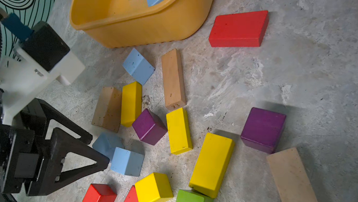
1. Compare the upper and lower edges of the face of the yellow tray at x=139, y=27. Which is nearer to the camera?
upper
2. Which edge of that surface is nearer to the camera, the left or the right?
right
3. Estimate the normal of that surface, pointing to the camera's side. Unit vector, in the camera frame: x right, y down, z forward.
[-0.20, 0.95, -0.23]
